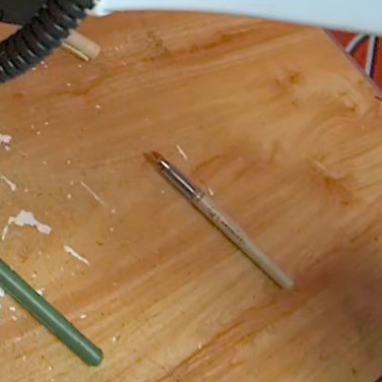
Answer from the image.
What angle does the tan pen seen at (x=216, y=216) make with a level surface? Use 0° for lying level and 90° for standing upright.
0°.
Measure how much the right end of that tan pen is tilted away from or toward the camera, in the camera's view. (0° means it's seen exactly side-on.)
13° away.
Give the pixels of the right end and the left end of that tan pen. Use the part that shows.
(x=291, y=289) and (x=149, y=152)
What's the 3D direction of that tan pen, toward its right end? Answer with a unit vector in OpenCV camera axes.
[0.71, 0.68, 0.18]
